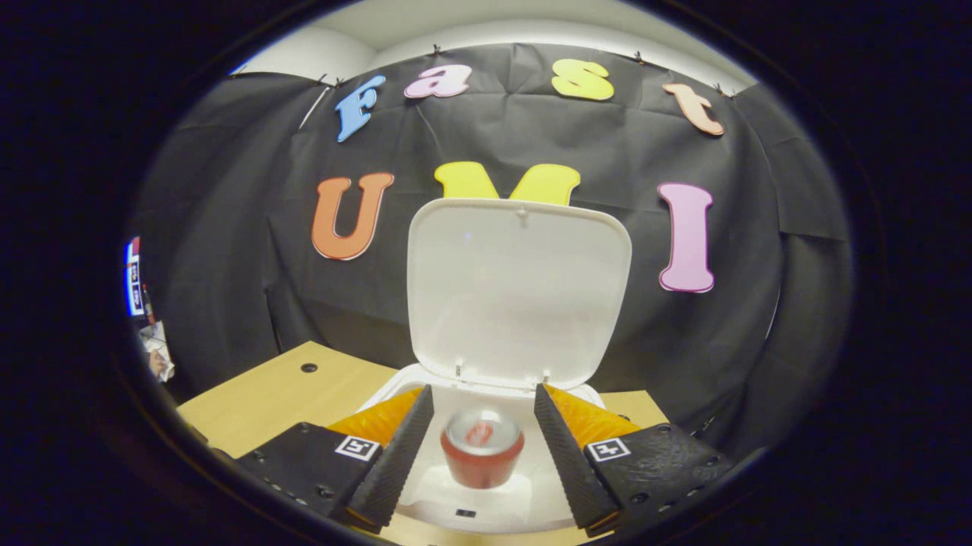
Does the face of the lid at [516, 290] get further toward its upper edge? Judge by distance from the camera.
No

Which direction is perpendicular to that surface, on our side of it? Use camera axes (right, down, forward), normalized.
x=-0.19, y=0.21, z=-0.96

